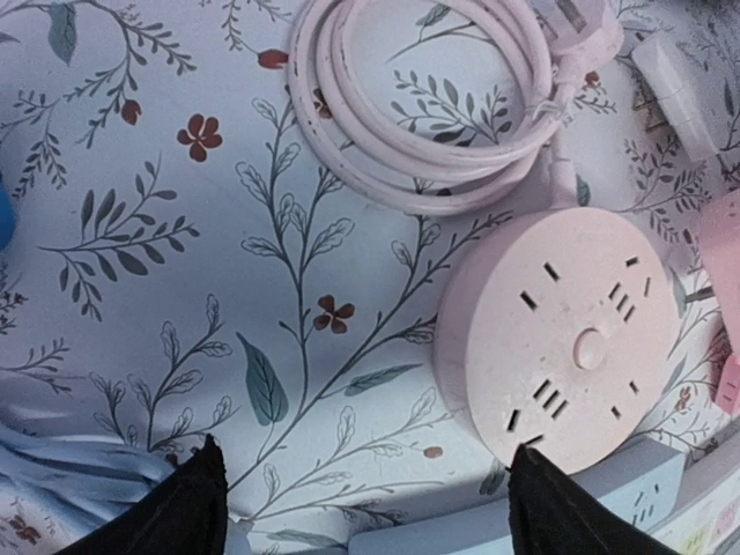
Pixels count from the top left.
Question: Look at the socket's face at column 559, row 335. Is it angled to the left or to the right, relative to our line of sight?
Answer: to the right

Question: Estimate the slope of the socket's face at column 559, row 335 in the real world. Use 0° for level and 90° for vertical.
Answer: 0°

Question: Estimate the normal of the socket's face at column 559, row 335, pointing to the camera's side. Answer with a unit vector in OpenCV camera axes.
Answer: x=0.18, y=0.05, z=-0.98

